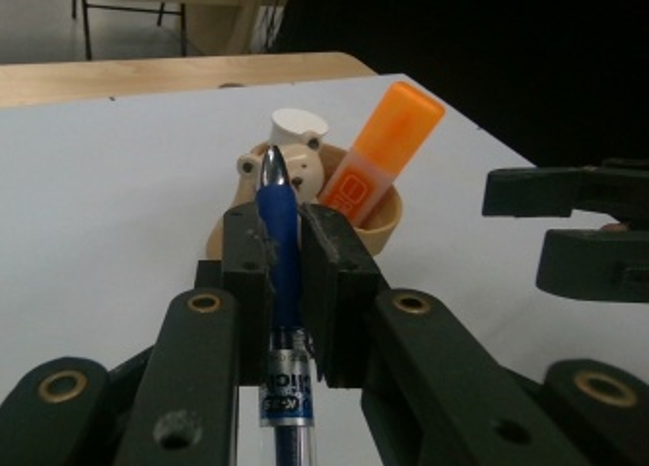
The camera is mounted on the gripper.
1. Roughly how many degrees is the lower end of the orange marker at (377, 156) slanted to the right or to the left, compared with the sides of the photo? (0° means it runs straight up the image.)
left by 35 degrees
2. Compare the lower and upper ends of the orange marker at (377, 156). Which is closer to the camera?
upper
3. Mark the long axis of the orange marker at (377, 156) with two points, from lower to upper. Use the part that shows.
(336, 213) and (422, 92)
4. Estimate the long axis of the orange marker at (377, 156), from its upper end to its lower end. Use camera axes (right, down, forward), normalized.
x=-0.50, y=0.72, z=0.48
